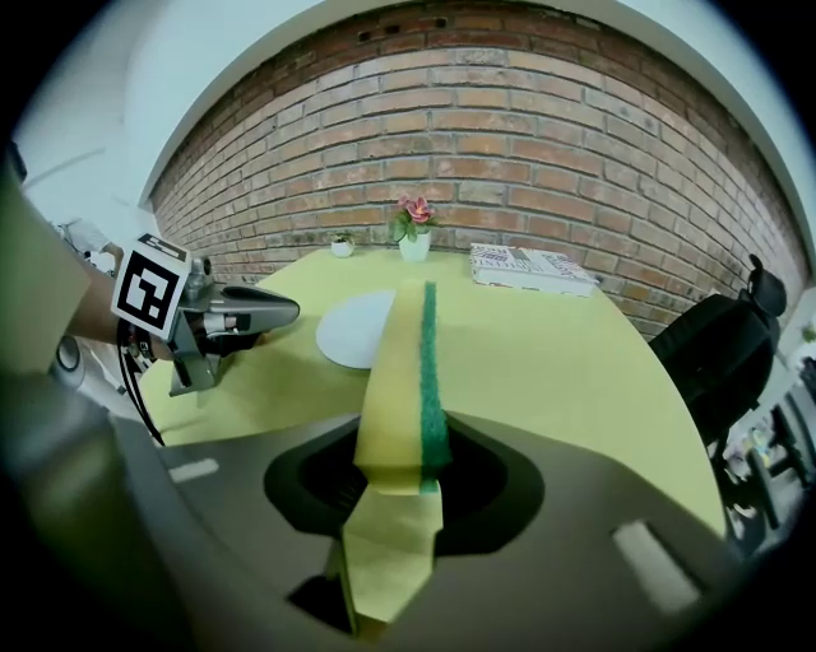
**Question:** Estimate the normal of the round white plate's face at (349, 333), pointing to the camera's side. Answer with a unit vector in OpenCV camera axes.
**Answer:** (0.07, -0.78, -0.62)

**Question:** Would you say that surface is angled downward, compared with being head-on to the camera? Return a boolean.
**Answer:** false

